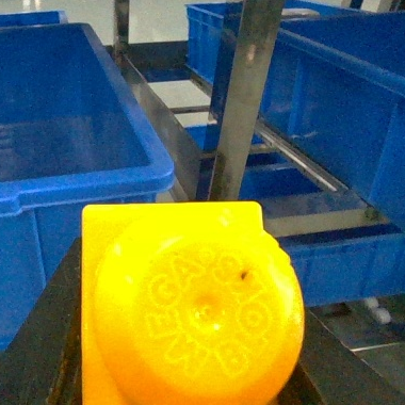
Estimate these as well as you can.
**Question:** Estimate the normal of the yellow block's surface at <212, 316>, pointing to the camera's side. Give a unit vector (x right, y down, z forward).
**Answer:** [0.24, -0.21, -0.95]

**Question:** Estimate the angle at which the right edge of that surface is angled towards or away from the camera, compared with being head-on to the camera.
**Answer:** 15 degrees away

